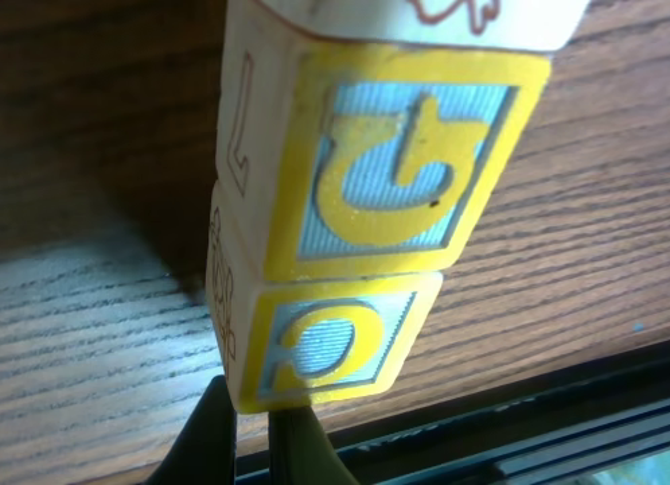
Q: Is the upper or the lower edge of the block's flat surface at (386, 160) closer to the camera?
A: the upper edge
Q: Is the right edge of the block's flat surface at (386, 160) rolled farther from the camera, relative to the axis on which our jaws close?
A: yes
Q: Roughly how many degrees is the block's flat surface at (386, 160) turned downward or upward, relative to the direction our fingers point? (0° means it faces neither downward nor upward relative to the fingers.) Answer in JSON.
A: {"direction": "down", "degrees": 13}
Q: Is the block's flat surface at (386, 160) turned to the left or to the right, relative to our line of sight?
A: right
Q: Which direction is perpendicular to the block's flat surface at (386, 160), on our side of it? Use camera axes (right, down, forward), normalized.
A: x=0.31, y=0.62, z=-0.72
